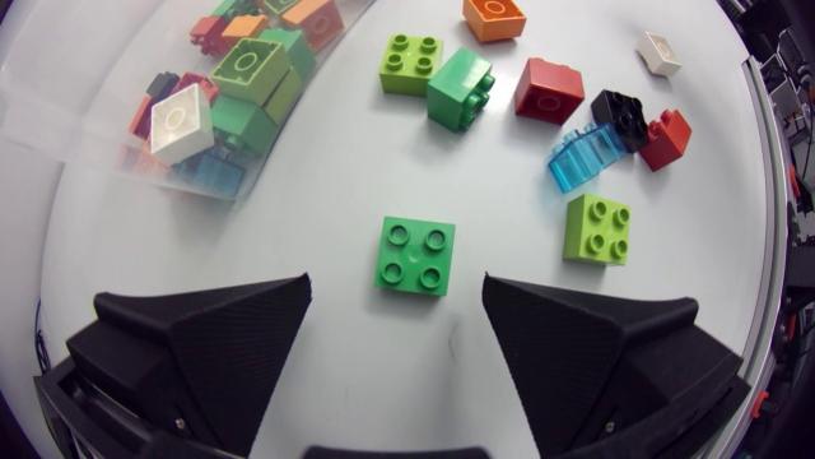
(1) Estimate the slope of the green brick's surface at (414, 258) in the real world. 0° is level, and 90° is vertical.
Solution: 2 degrees
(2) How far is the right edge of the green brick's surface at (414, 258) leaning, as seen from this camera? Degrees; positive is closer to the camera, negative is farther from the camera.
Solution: 0
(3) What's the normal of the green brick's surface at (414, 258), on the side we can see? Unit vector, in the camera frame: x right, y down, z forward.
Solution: (-0.03, -0.13, -0.99)
